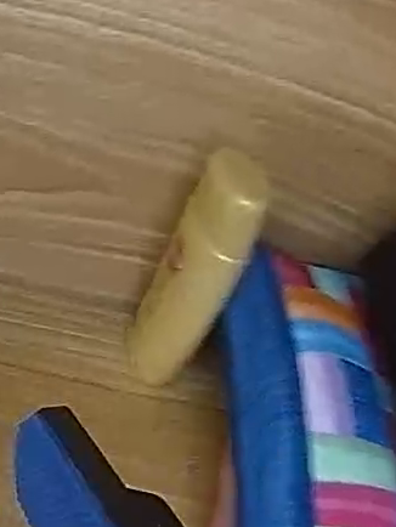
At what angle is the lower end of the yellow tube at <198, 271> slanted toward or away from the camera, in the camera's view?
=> Away from the camera by 33 degrees
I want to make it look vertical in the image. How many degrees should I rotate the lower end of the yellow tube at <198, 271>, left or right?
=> Turn it right by 24 degrees
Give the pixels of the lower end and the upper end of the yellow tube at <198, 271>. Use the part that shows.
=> <143, 385> and <246, 154>
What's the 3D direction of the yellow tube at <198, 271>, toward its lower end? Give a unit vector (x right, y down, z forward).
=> [-0.36, 0.78, 0.52]
